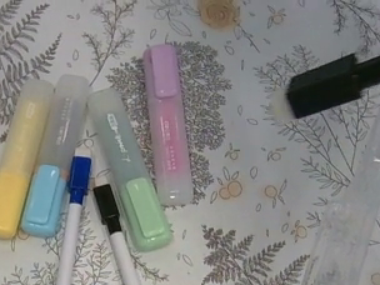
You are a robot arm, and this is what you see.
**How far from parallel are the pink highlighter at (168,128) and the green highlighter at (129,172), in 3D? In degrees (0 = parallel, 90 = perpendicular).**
13°

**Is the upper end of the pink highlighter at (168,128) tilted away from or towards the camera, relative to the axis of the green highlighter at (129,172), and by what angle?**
3° towards

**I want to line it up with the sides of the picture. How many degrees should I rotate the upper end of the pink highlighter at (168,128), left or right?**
turn it 7° right

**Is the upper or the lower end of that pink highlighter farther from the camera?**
upper

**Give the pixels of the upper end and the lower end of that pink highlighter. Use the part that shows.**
(158,45) and (177,205)

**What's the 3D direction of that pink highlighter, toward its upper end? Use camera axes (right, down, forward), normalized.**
x=-0.14, y=-0.89, z=0.44

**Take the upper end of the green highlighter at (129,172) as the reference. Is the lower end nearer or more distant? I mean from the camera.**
nearer

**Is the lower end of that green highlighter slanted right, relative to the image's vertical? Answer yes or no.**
yes

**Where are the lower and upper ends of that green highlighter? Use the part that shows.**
(155,249) and (100,90)

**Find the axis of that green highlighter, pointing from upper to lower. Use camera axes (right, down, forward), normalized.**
x=0.35, y=0.81, z=-0.48

